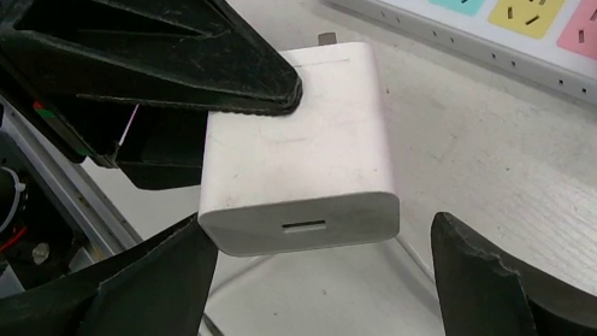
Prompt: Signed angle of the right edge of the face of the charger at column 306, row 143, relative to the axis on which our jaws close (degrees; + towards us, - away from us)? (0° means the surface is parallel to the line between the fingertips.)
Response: 8

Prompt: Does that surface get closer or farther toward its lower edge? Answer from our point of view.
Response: closer

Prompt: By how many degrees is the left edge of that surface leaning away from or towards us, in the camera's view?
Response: away from us by 14°

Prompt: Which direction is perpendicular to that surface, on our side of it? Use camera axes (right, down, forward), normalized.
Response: (-0.22, -0.49, -0.84)

